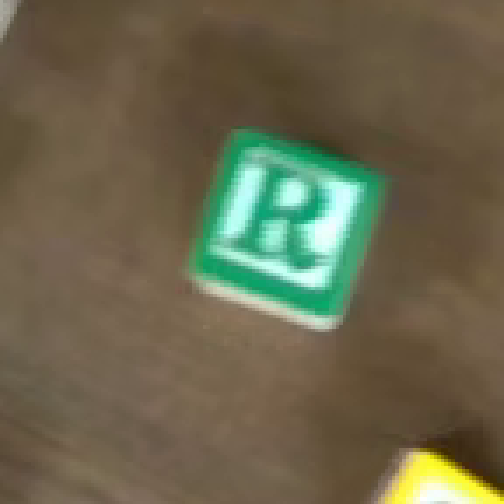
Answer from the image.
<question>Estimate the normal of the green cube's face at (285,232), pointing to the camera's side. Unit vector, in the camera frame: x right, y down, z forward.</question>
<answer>[-0.06, -0.16, -0.99]</answer>
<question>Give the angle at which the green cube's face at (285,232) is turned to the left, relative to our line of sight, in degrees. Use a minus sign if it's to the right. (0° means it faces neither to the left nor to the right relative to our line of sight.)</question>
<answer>2</answer>
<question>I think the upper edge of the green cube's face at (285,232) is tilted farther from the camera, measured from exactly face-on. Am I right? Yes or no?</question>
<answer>Yes.</answer>
